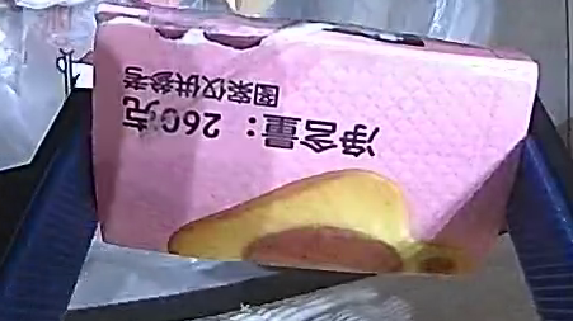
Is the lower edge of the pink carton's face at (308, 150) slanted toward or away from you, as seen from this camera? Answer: Away.
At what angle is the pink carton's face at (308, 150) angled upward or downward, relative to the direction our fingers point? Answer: Up by 5 deg.
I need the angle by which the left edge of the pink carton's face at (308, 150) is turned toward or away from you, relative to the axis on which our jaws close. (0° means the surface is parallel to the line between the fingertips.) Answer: Away by 1 deg.
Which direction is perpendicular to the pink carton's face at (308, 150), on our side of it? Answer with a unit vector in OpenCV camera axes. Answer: x=-0.03, y=0.48, z=-0.88
